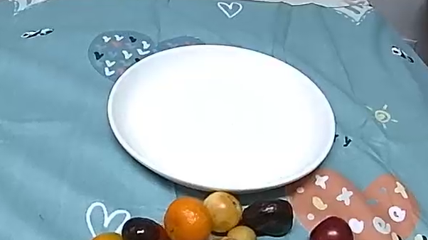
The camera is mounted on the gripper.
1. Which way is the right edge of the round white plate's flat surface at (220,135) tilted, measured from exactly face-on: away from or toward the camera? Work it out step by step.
Normal (right, down, forward): (0.09, -0.75, -0.65)
Result: away
